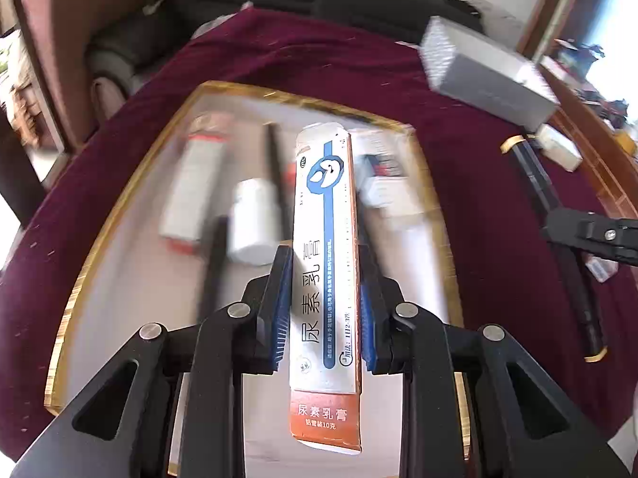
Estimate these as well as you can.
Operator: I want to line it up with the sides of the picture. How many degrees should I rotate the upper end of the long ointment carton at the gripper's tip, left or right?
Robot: 0°
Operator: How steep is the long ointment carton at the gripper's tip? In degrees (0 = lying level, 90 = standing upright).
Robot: 14°
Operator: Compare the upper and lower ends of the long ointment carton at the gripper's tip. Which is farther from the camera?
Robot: the upper end
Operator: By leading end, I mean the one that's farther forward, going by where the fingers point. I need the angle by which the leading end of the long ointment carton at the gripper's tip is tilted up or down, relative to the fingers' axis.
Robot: up by 45°
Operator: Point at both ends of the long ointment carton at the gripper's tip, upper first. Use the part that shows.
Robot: [323, 123] and [325, 455]
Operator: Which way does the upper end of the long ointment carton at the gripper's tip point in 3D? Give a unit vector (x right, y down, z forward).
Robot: (0.00, -0.95, 0.30)
